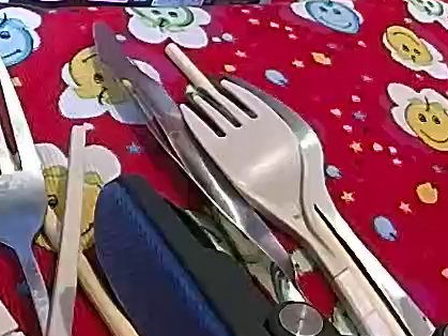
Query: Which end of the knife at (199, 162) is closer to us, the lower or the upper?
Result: Lower.
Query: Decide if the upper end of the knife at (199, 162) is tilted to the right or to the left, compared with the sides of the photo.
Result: Left.
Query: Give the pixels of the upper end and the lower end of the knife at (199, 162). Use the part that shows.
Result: (87, 31) and (301, 297)
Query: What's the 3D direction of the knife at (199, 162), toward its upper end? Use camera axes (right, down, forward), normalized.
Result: x=-0.61, y=-0.69, z=0.38
